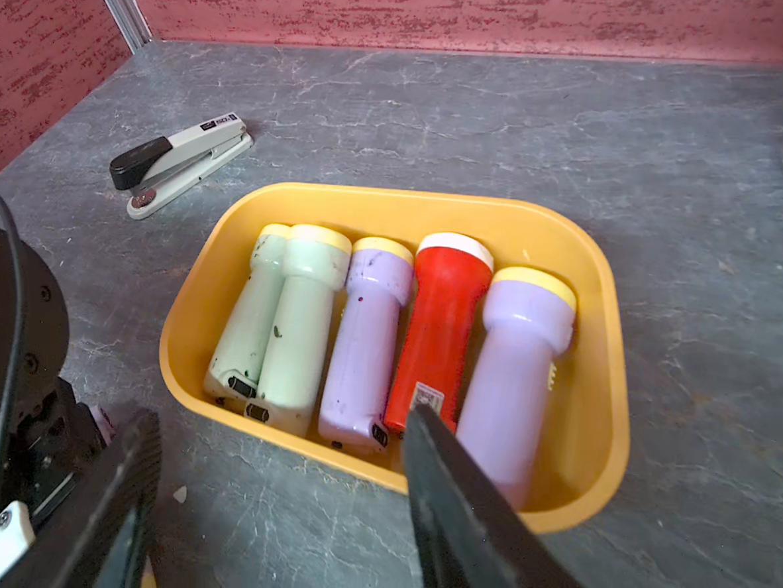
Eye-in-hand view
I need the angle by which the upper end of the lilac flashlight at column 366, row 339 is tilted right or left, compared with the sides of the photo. right by 10 deg
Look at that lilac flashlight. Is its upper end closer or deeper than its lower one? deeper
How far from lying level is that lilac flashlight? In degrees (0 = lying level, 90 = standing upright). 5 deg
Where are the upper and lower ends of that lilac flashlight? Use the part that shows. column 384, row 238 and column 346, row 451
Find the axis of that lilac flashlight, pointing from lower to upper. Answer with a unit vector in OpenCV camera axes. [0.18, -0.89, 0.43]
